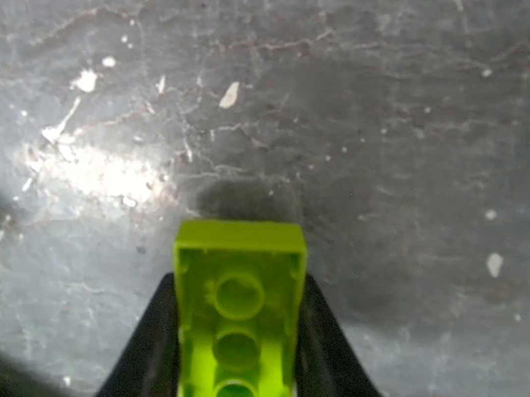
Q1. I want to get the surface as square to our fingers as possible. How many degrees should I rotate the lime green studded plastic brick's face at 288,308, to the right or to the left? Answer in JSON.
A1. {"turn": "right", "degrees": 3}

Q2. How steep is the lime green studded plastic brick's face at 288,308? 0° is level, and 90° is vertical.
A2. 7°.

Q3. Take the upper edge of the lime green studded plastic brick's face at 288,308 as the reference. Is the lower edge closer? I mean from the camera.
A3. No.

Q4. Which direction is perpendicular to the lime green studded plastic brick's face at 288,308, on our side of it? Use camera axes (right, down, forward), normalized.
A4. (0.04, 0.39, -0.92)

